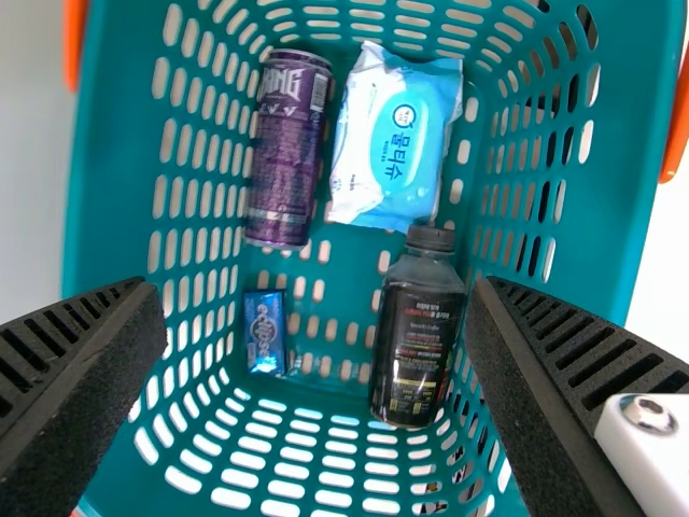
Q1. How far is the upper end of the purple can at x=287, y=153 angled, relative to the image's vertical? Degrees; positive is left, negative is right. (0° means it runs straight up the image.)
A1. -6

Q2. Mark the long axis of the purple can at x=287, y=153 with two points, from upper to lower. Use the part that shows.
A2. x=298, y=50 and x=276, y=247

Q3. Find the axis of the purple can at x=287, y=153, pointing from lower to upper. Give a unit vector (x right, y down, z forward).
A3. (0.13, -0.98, -0.17)

